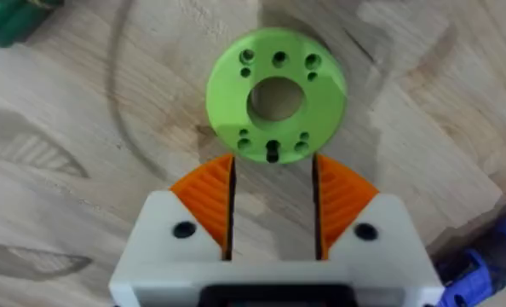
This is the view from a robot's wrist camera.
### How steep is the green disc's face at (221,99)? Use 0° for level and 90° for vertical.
0 degrees

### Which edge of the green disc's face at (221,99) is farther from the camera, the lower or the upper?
lower

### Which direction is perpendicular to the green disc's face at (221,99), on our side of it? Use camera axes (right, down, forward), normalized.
[-0.02, 0.50, -0.87]

